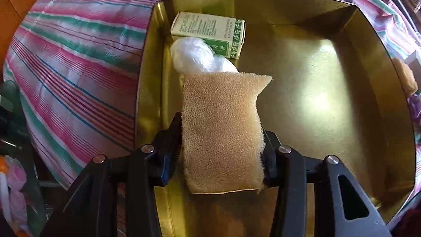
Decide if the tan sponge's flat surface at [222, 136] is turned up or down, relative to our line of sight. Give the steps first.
Normal (right, down, forward): x=-0.05, y=-0.33, z=-0.94
Result: up
